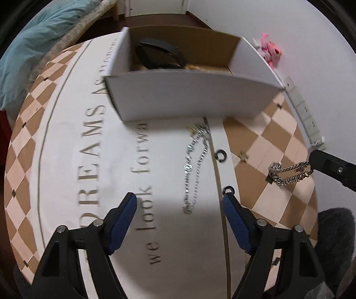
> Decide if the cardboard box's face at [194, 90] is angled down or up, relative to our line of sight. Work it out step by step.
Normal (right, down, forward): x=0.14, y=0.94, z=-0.32
Result: down
